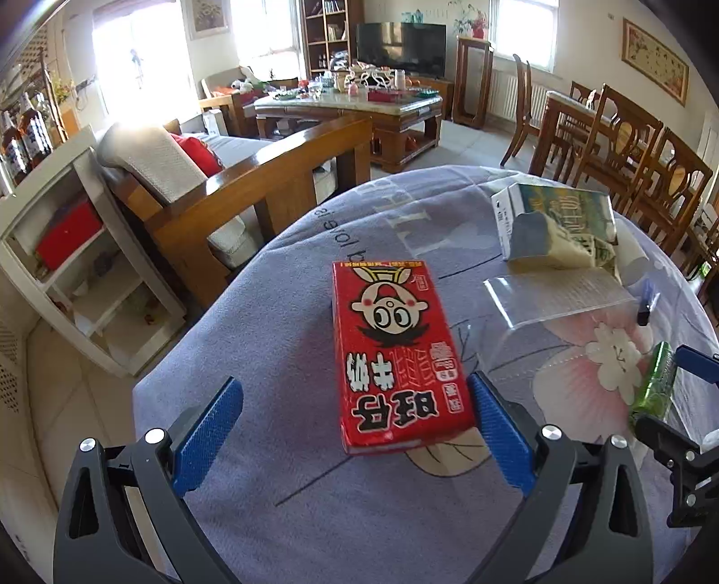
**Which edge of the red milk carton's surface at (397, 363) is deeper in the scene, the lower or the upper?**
Upper

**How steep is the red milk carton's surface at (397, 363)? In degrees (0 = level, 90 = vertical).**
2 degrees

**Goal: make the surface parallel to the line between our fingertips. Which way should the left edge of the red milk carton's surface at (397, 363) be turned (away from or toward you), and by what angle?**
0 degrees

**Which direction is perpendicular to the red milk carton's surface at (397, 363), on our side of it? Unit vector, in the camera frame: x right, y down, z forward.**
(0.03, -0.61, -0.79)

